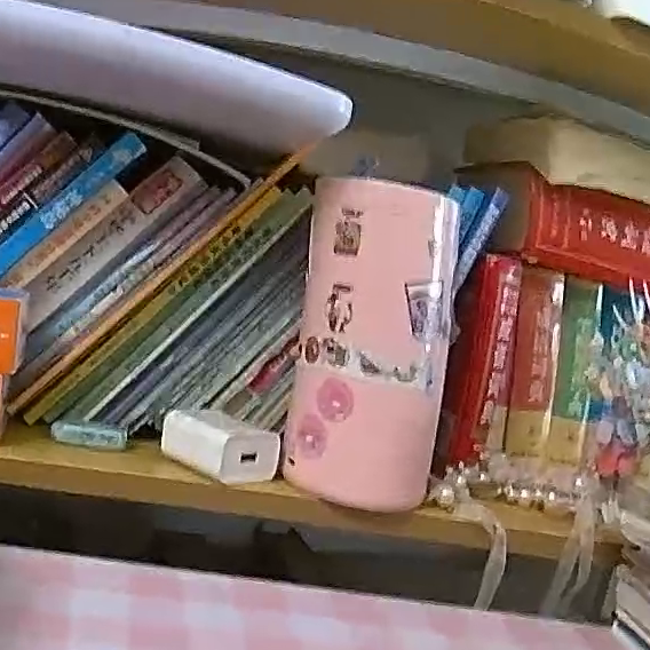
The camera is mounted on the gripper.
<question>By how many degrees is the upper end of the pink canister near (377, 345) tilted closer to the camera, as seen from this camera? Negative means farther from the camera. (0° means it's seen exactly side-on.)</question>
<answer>3</answer>
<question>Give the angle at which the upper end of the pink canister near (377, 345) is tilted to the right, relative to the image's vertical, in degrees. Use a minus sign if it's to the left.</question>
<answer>8</answer>
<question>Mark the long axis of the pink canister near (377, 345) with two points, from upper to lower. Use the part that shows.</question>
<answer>(393, 182) and (349, 506)</answer>
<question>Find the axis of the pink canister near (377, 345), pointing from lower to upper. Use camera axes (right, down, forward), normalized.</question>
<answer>(0.15, -0.99, -0.04)</answer>
